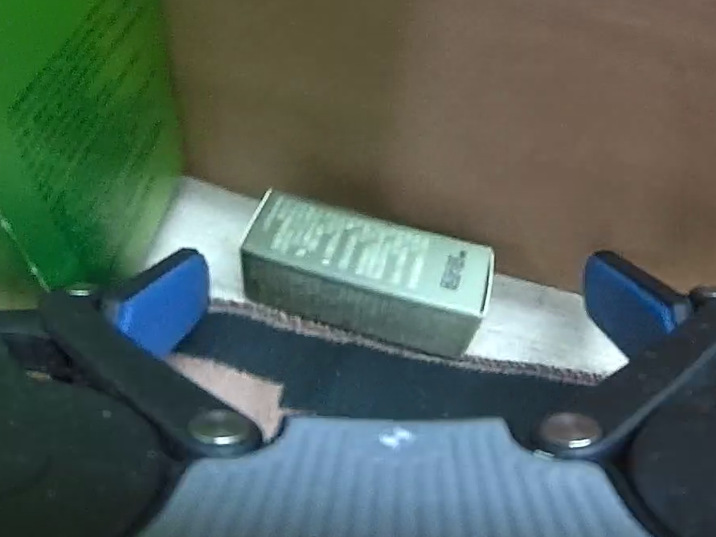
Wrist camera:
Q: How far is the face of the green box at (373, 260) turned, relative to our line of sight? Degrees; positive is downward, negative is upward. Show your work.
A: Normal (right, down, forward): (0.02, -0.39, -0.92)
Result: -24
